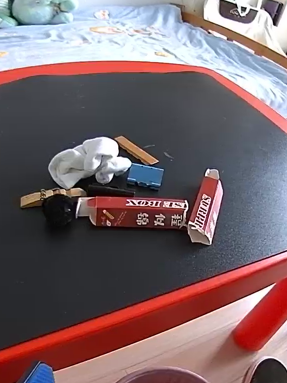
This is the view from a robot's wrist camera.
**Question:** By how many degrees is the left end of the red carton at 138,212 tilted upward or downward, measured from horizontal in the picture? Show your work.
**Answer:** Ends: left 89,210; right 187,216
Result: Up by 3°

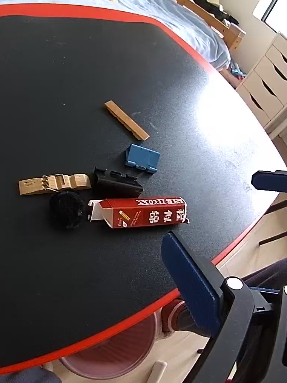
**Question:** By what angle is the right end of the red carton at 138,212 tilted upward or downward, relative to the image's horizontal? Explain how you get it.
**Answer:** Ends: right 187,210; left 88,213
Result: Up by 2°

